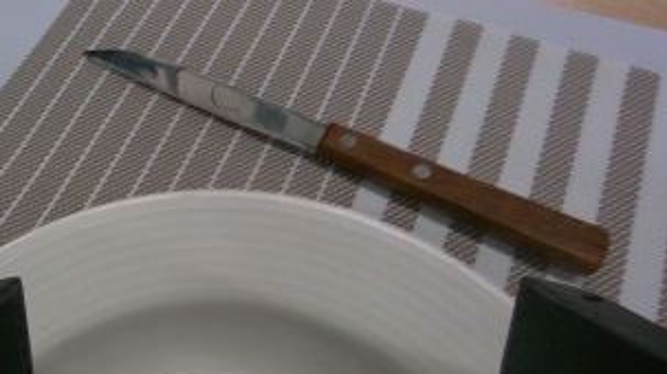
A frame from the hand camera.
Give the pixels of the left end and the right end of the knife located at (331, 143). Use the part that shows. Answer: (88, 46) and (606, 255)
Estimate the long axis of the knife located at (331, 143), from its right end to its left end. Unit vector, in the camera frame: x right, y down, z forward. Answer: [-0.90, -0.41, 0.15]
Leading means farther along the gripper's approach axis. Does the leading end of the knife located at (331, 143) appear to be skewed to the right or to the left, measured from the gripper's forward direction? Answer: To the left
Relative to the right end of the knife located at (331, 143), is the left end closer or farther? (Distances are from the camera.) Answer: Farther
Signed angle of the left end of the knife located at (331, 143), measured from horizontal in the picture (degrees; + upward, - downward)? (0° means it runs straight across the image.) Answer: 22
